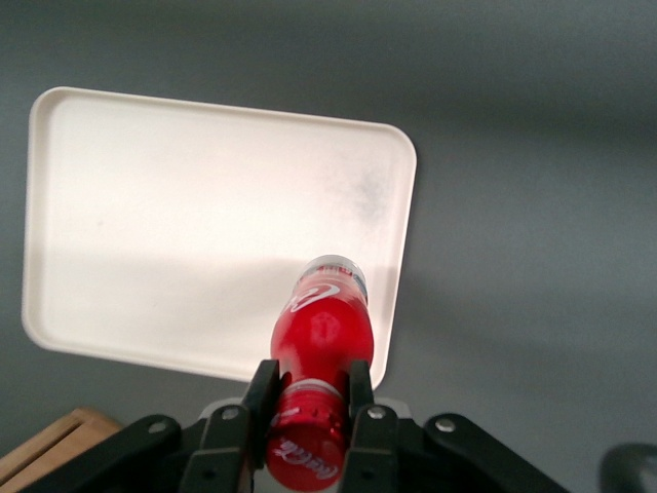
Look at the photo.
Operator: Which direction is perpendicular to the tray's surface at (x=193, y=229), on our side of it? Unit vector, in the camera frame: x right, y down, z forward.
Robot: x=-0.07, y=0.11, z=-0.99
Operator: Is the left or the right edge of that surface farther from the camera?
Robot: Left.
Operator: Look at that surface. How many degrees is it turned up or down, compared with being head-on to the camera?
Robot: Down by 4 degrees.
